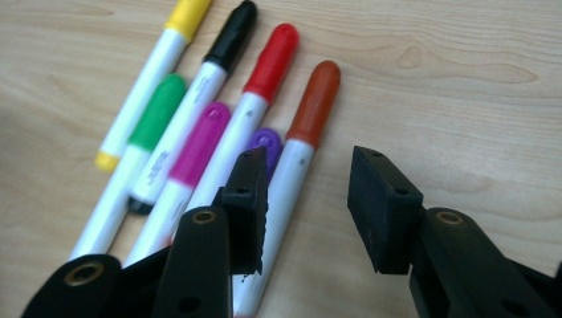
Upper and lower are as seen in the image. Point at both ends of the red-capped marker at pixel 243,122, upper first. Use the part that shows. 295,27 and 193,214
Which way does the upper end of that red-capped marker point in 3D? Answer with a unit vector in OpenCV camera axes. x=0.44, y=-0.88, z=0.18
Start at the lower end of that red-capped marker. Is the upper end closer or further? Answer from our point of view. Further.
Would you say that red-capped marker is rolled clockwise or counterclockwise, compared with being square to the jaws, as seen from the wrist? Clockwise.
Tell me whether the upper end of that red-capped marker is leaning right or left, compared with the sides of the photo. Right.
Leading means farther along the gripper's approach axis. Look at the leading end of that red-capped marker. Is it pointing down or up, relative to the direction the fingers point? Up.
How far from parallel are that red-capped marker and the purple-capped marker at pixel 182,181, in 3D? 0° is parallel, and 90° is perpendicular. 2°.
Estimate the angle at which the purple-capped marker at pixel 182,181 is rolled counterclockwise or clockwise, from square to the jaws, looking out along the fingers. Clockwise by 27°.
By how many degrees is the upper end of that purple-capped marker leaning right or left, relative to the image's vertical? Right by 27°.
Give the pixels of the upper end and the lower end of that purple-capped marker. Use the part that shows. 222,103 and 137,270
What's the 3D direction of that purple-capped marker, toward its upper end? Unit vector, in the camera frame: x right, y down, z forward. x=0.41, y=-0.90, z=0.16
